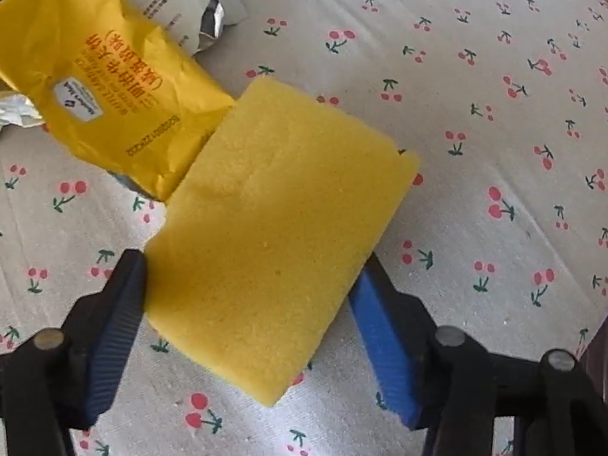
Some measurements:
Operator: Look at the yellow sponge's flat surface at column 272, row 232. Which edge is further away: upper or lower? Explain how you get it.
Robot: Normal (right, down, forward): x=0.01, y=-0.18, z=-0.98
Result: upper
